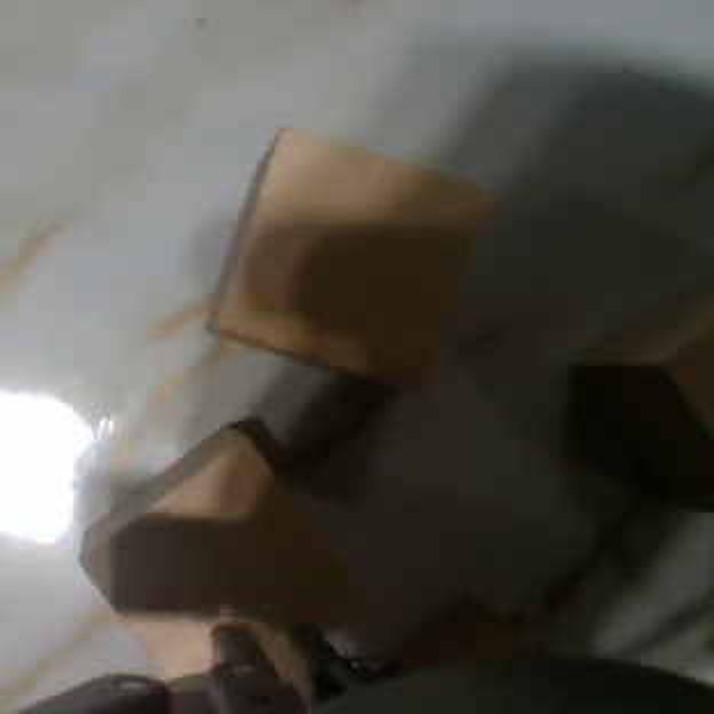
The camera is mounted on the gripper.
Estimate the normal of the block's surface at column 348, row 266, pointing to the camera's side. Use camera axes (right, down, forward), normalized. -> x=0.23, y=0.00, z=-0.97
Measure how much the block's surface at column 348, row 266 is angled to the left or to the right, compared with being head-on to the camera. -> To the right by 13°.
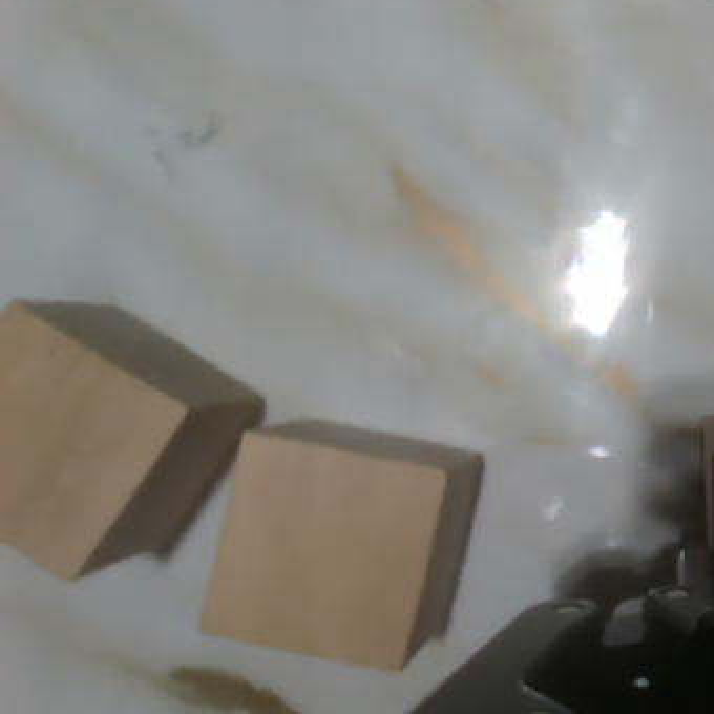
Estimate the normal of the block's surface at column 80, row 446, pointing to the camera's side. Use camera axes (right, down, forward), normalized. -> x=-0.24, y=-0.01, z=-0.97
